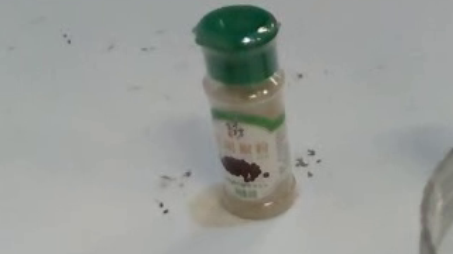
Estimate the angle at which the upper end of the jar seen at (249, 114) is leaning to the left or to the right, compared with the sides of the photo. Left by 9 degrees.
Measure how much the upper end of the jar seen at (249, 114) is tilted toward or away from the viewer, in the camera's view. Toward by 33 degrees.
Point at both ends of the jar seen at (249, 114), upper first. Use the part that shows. (231, 6) and (265, 217)
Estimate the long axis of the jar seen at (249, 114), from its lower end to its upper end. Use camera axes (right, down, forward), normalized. (-0.14, -0.83, -0.54)
